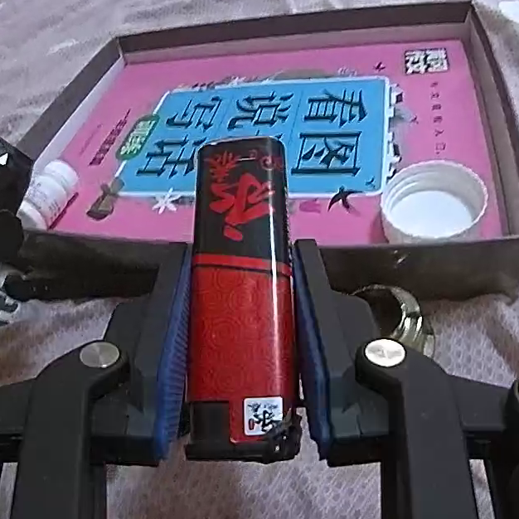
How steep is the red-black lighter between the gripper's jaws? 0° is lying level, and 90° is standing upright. 11 deg
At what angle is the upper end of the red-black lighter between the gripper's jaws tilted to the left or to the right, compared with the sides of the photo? to the right by 1 deg
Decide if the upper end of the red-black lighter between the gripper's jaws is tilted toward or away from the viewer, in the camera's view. away from the viewer
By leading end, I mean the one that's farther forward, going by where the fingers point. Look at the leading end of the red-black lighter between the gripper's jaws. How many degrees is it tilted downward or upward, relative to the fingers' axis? upward by 35 deg
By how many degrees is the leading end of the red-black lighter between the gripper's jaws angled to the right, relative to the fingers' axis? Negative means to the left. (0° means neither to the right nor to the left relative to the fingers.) 1
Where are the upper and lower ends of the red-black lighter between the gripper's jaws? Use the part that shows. x=245, y=137 and x=241, y=462
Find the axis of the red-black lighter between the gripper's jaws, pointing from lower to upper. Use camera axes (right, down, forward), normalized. [-0.01, -0.90, 0.43]
